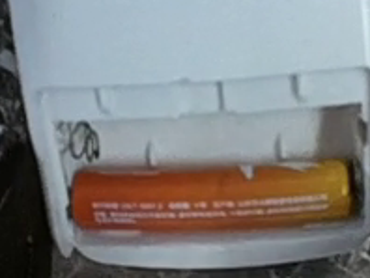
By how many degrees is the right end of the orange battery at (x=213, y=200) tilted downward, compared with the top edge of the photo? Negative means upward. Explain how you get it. Ends: right (x=354, y=188); left (x=71, y=202)
Result: -3
